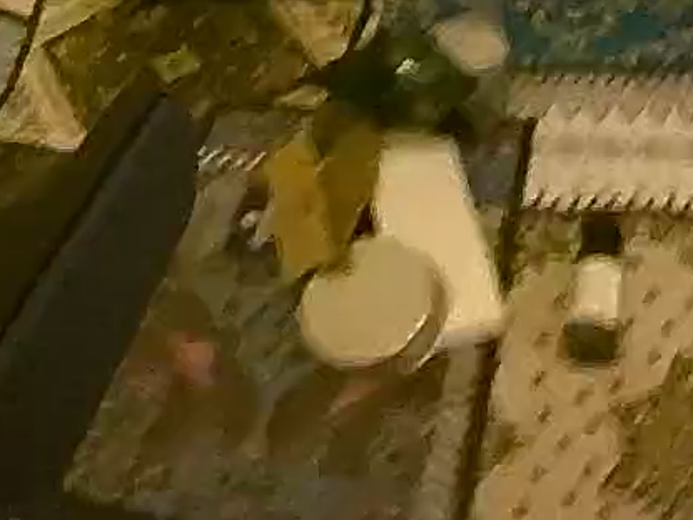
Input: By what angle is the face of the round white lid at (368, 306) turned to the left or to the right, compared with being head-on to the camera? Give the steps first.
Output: Normal (right, down, forward): (-0.37, -0.45, -0.81)
Result: To the left by 23°.
